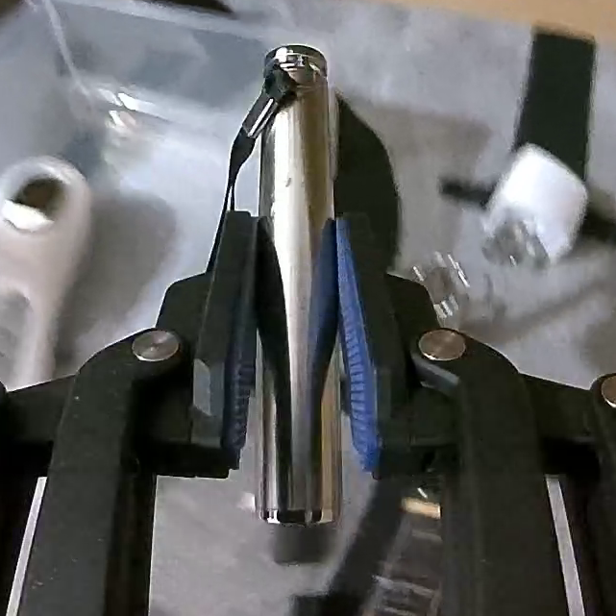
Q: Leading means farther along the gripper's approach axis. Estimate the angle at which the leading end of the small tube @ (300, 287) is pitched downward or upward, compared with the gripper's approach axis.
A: Up by 44 deg.
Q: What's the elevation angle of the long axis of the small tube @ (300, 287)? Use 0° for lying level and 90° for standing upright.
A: 17 deg.
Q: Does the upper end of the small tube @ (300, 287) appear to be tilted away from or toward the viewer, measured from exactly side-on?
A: Away.
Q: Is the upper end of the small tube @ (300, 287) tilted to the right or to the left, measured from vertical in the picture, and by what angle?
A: 0 deg.
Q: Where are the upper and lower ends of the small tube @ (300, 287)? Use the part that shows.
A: (301, 46) and (297, 524)
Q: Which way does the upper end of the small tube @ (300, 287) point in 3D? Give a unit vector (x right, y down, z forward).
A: (0.00, -0.98, 0.18)
